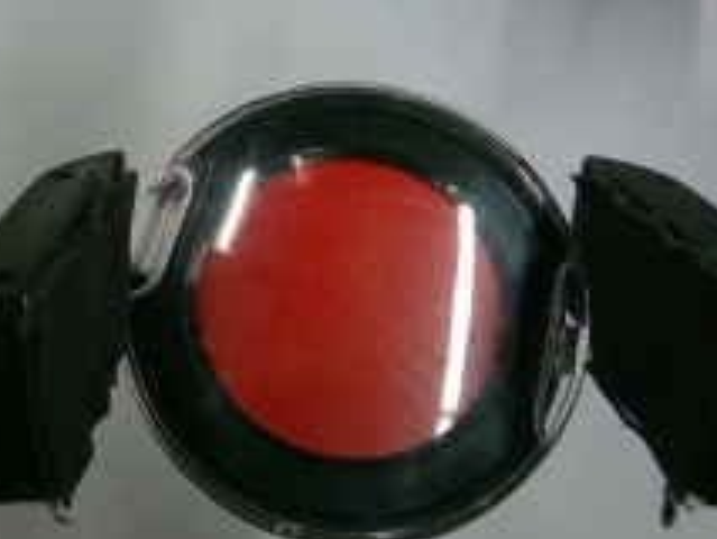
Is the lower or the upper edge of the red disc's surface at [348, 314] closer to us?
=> The lower edge
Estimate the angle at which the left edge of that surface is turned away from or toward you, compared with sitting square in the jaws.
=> Toward me by 2°
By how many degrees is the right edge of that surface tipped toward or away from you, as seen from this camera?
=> Away from me by 7°
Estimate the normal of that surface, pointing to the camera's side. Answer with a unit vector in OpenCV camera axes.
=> (0.13, -0.24, -0.96)
